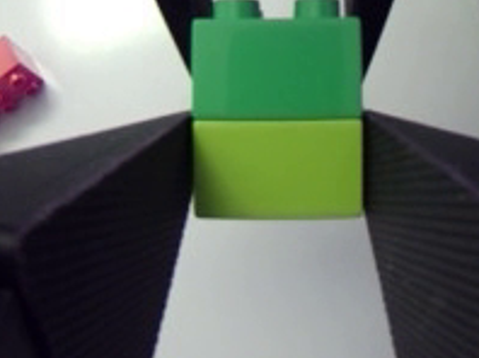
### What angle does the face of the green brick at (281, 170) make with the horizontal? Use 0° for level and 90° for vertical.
26°.

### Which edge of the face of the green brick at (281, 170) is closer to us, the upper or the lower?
Upper.

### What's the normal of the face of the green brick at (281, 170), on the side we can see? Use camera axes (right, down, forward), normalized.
x=-0.11, y=0.34, z=-0.94

